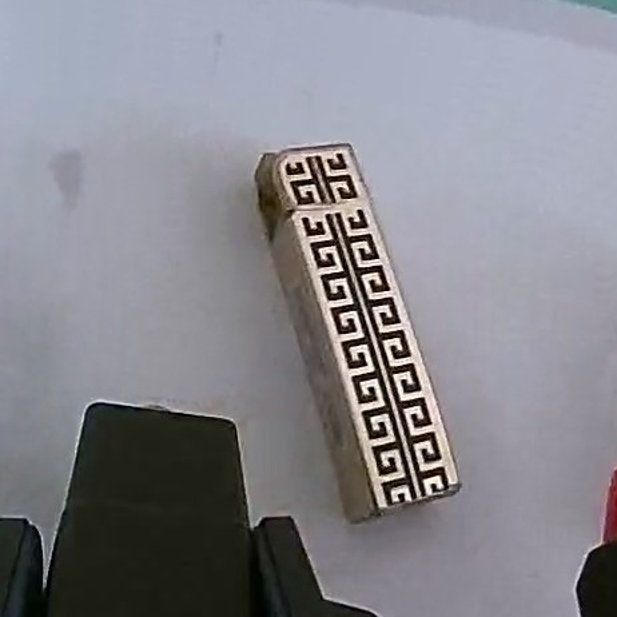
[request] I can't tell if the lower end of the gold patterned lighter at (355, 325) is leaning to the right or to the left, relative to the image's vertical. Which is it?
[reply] To the right
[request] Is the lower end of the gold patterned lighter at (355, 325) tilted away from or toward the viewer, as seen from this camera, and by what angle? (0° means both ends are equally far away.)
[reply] 14° toward the viewer
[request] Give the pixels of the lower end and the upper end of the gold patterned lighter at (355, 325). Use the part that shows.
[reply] (404, 510) and (299, 142)
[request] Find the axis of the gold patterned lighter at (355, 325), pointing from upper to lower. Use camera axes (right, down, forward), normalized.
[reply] (0.26, 0.93, -0.26)
